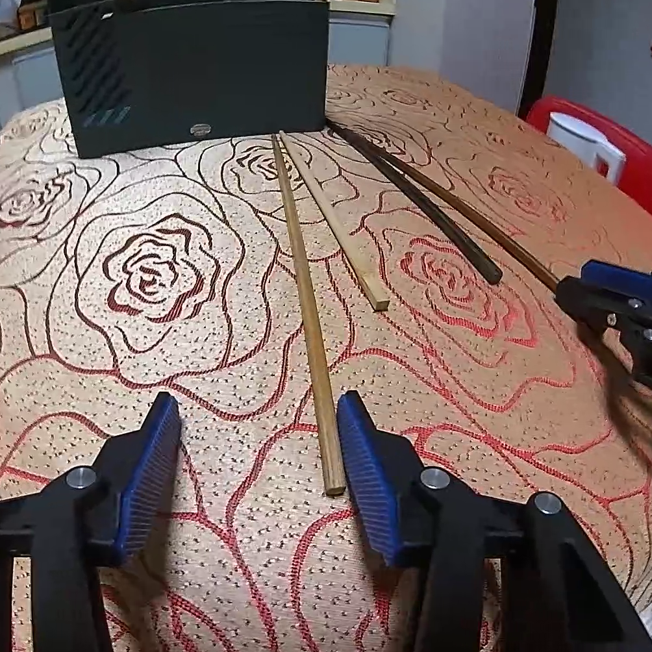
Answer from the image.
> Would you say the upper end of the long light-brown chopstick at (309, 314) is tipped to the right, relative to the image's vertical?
no
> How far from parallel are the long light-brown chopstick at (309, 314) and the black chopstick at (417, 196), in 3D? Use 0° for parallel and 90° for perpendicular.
11°
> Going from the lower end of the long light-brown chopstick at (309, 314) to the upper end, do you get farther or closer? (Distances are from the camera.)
farther
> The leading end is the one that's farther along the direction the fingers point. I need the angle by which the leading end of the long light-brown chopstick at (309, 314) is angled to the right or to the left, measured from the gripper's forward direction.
2° left
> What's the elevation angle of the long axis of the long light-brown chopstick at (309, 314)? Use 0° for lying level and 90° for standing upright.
0°
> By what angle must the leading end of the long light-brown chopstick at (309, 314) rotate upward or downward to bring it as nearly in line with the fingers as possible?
turn it 29° down
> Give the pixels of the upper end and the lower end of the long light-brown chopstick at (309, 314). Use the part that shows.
(274, 135) and (336, 495)
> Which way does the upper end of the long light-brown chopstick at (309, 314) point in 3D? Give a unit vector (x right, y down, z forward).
[-0.15, -0.74, 0.65]
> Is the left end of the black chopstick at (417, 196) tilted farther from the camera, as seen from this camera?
yes
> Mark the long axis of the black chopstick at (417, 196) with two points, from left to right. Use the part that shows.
(328, 117) and (498, 283)
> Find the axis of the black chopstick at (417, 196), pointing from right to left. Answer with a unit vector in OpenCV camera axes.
[-0.34, -0.72, 0.60]
